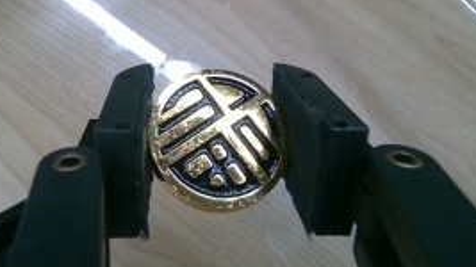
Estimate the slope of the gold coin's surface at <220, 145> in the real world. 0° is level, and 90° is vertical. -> 5°.
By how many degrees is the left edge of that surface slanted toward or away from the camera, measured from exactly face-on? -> 5° toward the camera.
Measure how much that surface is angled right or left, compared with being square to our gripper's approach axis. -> 1° left.
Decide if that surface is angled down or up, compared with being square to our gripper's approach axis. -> Up.
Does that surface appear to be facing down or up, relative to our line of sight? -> Up.
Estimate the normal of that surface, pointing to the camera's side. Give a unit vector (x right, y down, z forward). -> [0.13, -0.28, -0.95]
